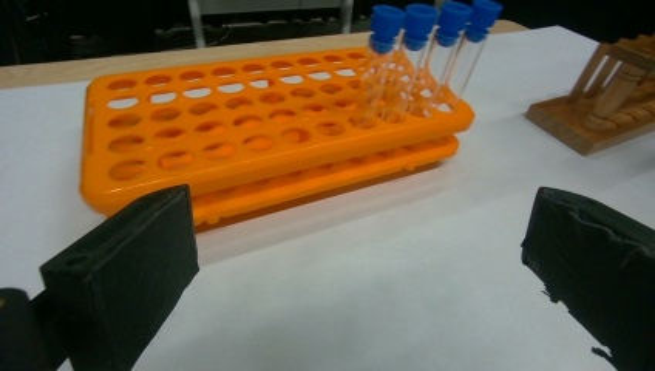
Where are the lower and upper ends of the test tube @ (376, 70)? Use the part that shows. (363, 128) and (390, 6)
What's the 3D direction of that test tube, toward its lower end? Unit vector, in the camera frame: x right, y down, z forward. (-0.09, 0.66, 0.75)
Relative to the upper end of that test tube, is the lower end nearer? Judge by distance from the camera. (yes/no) No.
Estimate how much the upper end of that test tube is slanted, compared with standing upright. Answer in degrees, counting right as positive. 2
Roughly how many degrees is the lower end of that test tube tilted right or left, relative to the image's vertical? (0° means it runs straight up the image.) 12 deg left.
